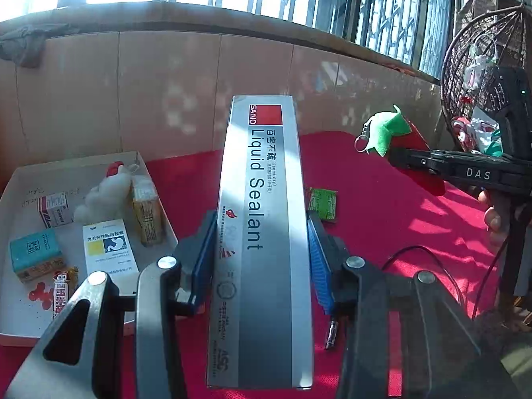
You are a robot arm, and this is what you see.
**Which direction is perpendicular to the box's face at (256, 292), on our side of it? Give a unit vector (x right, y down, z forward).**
[0.00, -0.57, -0.82]

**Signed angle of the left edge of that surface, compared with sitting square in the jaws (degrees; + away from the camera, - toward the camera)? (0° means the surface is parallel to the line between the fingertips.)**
2

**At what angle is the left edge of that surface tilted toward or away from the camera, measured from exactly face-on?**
Away from the camera by 2°

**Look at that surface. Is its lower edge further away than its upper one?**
No

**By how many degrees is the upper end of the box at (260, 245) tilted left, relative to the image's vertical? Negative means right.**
1

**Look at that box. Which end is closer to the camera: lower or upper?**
The lower end

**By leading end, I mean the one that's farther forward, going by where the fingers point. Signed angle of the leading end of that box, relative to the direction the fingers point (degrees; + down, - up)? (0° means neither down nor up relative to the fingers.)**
-32

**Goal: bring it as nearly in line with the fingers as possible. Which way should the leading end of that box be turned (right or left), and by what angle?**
0°

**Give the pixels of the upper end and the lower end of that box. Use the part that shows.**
(259, 95) and (262, 390)

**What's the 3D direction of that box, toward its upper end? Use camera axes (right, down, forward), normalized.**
[-0.02, -0.85, 0.52]

